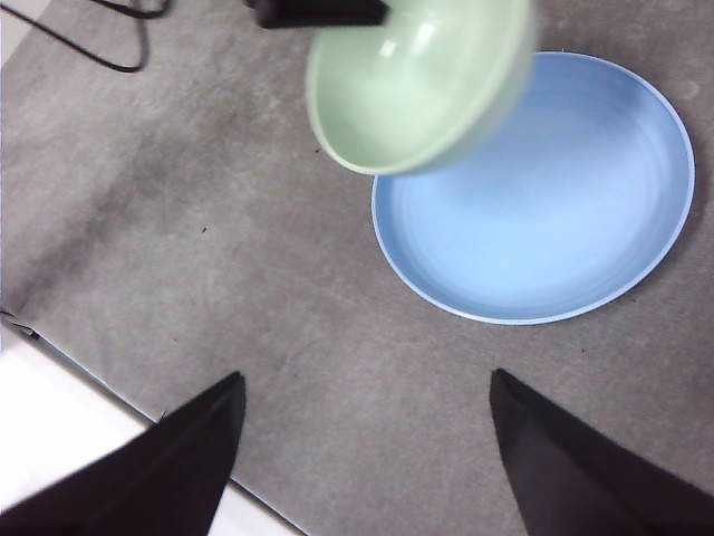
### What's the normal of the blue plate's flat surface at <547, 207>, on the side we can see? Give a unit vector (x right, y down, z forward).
x=-0.37, y=-0.39, z=-0.84

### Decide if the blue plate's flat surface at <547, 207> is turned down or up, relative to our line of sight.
Up

